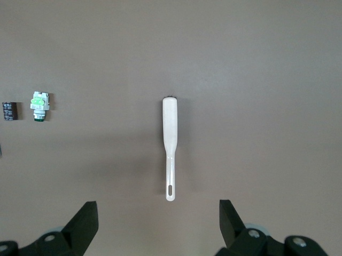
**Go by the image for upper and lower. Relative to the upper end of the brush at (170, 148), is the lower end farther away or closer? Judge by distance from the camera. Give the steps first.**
Ends: lower (170, 201); upper (170, 97)
Axis, upper to lower (right, down, forward): x=0.00, y=0.99, z=0.13
Result: farther away

